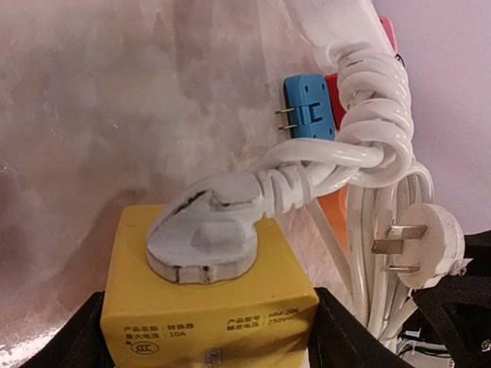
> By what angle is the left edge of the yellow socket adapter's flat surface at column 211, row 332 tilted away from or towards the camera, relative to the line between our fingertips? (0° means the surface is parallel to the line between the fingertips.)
Towards the camera by 7°.
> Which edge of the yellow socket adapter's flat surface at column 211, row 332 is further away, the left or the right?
The right edge.
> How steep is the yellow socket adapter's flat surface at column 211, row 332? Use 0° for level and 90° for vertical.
42°.
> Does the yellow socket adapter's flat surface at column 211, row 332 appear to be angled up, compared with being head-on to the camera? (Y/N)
N
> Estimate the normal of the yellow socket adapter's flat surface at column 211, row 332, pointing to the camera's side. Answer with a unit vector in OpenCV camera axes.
(0.23, 0.34, -0.91)
